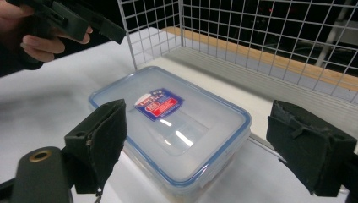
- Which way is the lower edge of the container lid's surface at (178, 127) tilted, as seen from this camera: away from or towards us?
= Towards
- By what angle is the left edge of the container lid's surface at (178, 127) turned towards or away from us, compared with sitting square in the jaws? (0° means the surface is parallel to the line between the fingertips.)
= Away by 3 degrees
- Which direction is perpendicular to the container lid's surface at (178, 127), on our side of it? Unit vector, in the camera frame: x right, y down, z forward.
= [-0.04, -0.76, -0.65]
